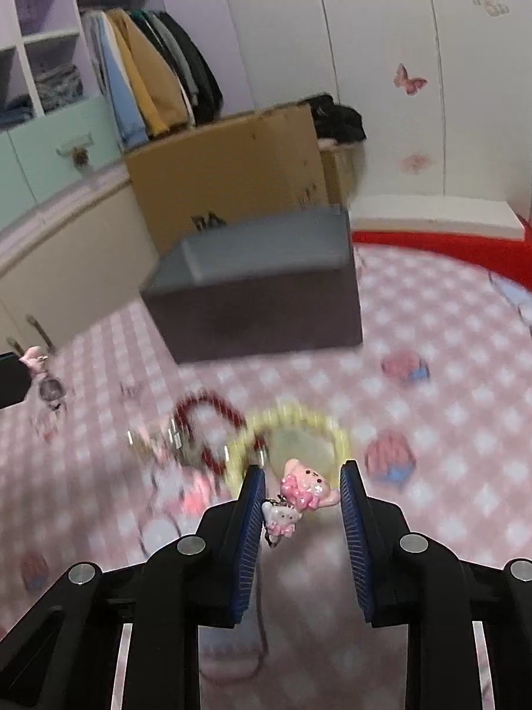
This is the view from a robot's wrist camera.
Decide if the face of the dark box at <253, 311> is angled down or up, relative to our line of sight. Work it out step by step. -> Normal (right, down, forward): [-0.13, 0.68, -0.72]
Result: Down
